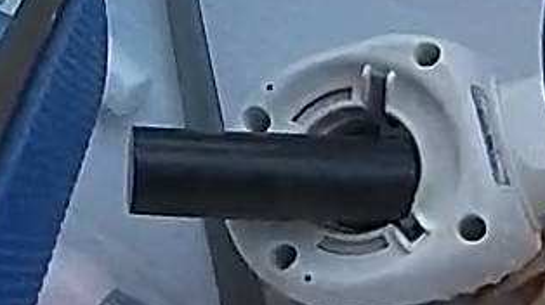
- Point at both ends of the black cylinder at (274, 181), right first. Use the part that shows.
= (419, 182) and (129, 174)
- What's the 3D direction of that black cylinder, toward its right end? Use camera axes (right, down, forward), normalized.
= (0.95, 0.03, 0.31)
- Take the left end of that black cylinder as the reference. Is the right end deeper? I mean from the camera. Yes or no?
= yes
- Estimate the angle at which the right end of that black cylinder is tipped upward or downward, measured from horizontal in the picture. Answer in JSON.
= {"direction": "down", "degrees": 2}
